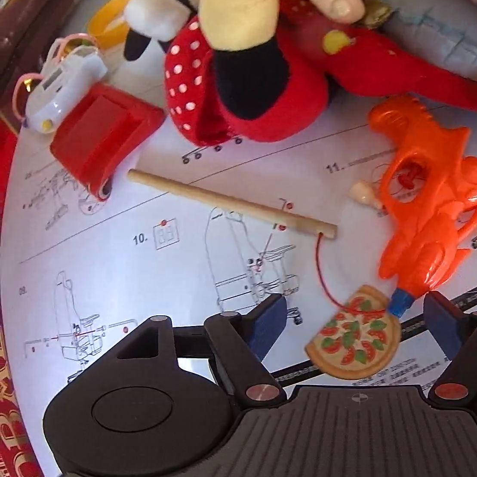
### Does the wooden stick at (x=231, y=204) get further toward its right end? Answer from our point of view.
no

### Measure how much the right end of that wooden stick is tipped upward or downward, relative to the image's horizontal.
down by 16°

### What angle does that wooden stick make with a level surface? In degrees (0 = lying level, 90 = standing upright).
0°

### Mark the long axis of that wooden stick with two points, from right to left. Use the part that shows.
(x=337, y=233) and (x=128, y=173)

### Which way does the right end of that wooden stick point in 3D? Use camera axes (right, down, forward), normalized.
(0.90, 0.27, -0.34)

